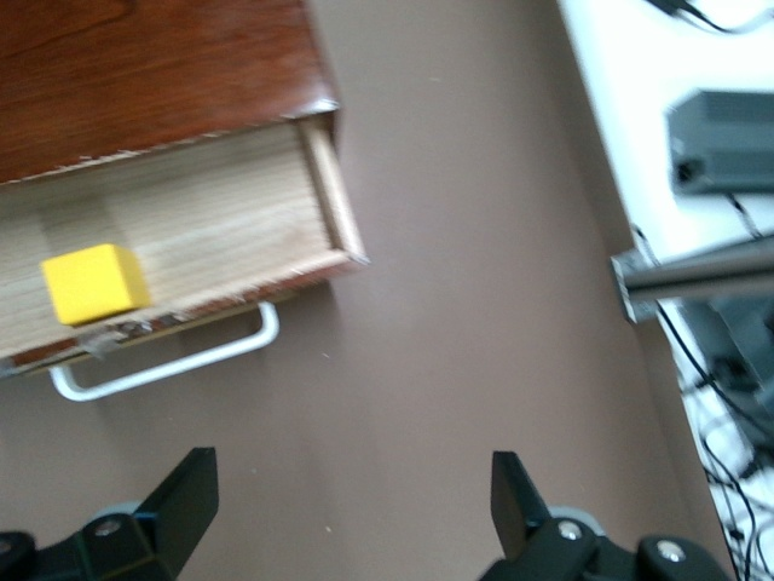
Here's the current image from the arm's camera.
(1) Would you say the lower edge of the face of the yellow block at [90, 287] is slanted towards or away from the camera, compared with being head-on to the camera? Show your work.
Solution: Normal (right, down, forward): (0.15, -0.14, -0.98)
Result: towards
